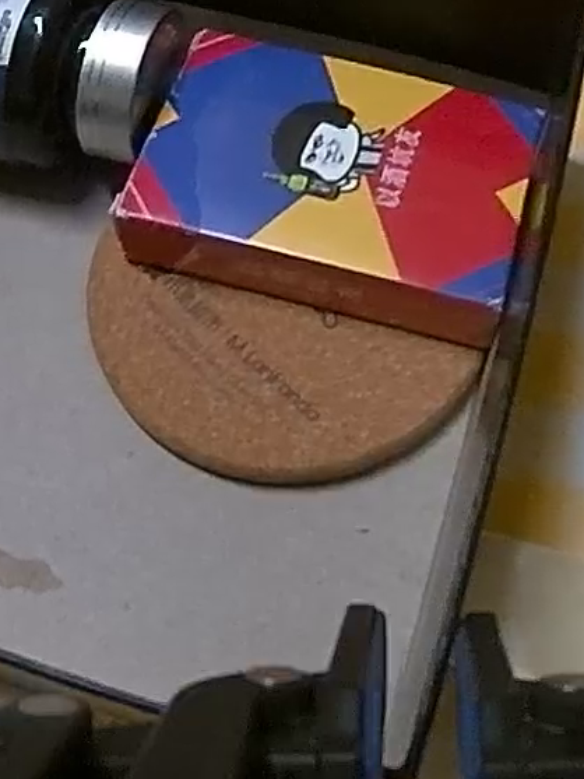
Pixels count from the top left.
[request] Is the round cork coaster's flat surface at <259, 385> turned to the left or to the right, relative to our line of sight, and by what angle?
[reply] Left by 8 deg.
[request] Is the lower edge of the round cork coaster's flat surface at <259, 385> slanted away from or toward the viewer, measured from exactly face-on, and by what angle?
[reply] Toward by 19 deg.
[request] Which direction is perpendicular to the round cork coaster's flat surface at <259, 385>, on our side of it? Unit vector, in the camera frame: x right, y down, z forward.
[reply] (-0.11, -0.33, -0.94)
